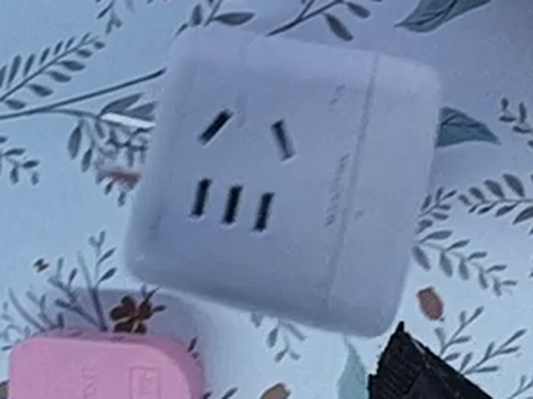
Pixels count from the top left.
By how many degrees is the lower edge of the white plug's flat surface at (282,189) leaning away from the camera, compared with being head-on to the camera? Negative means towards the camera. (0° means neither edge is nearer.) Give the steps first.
Normal (right, down, forward): x=-0.12, y=0.01, z=-0.99
Result: -1
